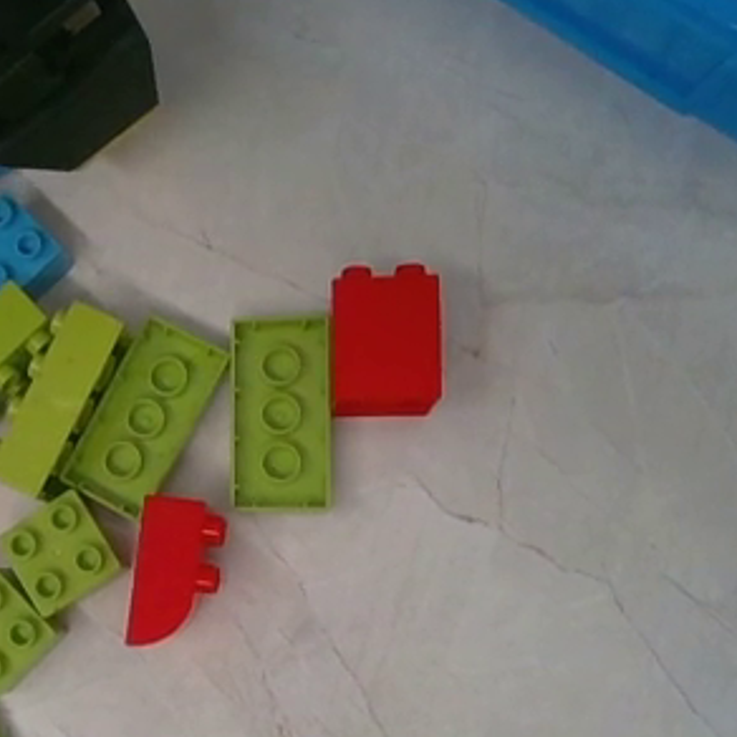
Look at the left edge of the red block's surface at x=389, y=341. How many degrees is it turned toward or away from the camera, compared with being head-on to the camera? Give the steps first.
Normal (right, down, forward): (0.08, -0.21, -0.97)
Result: Toward by 6°.
